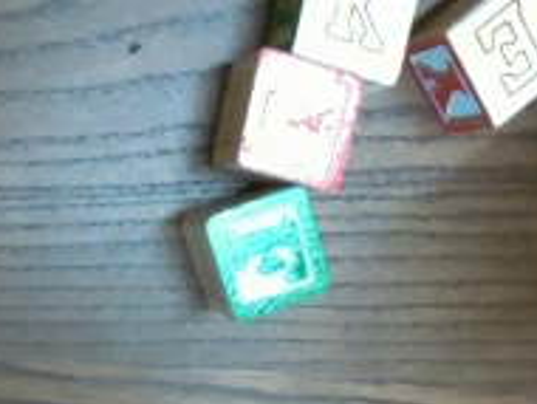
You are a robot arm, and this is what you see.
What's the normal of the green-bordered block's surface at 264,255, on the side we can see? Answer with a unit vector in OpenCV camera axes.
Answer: [0.27, 0.01, -0.96]
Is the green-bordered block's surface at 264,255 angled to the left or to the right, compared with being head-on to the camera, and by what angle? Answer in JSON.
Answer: {"direction": "right", "degrees": 15}
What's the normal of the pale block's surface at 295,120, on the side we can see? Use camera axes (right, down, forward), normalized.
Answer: [0.28, 0.00, -0.96]
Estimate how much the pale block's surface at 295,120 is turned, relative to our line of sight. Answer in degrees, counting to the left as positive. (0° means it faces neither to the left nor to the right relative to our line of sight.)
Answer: -18
